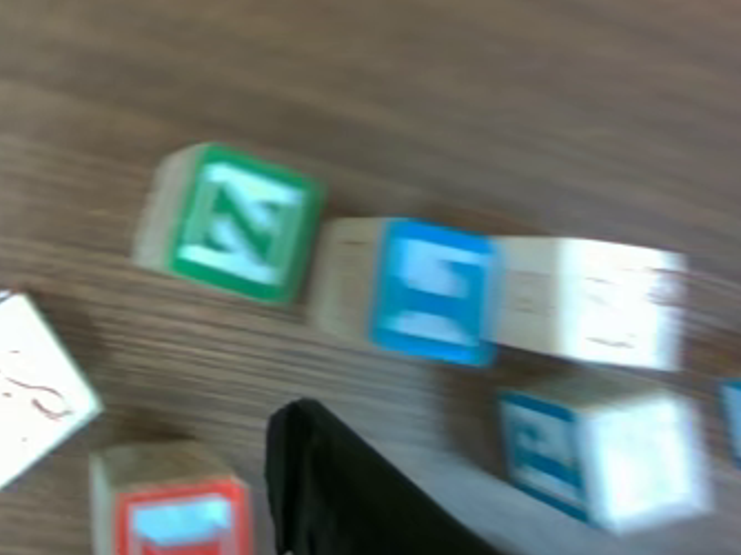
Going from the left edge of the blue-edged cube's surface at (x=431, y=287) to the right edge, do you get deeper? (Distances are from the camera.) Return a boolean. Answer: true
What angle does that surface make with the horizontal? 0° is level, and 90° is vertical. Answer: 2 degrees
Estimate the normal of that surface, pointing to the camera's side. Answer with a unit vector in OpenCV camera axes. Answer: [0.46, 0.01, -0.89]
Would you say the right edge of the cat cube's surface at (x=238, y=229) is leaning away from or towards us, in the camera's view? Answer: away
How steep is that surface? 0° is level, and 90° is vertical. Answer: 3 degrees
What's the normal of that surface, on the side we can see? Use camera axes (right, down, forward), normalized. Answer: [0.48, 0.08, -0.87]
